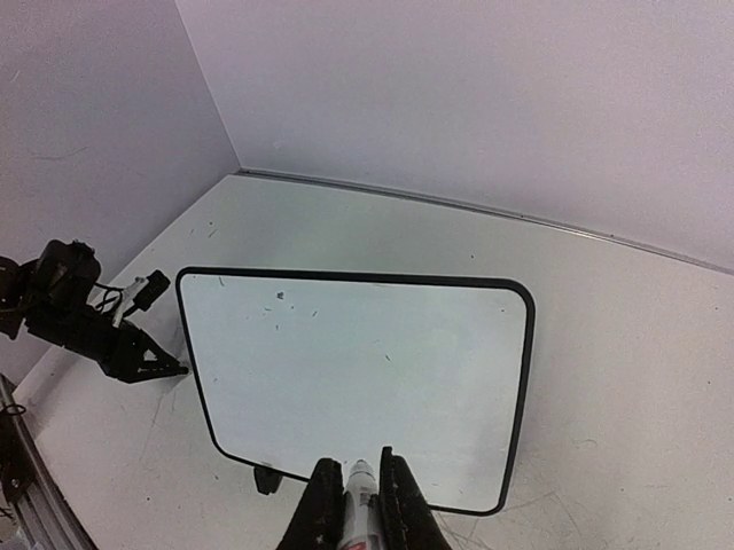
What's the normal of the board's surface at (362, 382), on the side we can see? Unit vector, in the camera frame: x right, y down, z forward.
[-0.31, 0.30, -0.90]
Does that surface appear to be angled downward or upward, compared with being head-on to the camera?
Down.
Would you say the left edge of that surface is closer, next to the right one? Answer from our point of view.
No.
